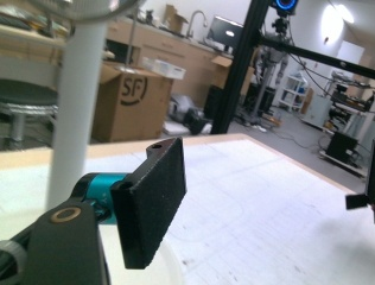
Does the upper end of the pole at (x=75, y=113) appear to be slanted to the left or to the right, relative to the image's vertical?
Right.
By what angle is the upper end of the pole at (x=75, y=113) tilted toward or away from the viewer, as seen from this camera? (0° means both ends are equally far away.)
Toward by 23°.
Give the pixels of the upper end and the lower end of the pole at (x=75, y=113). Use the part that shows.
(x=91, y=16) and (x=59, y=209)
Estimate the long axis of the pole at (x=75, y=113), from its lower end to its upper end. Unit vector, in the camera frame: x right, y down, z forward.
x=0.27, y=-0.89, z=-0.36
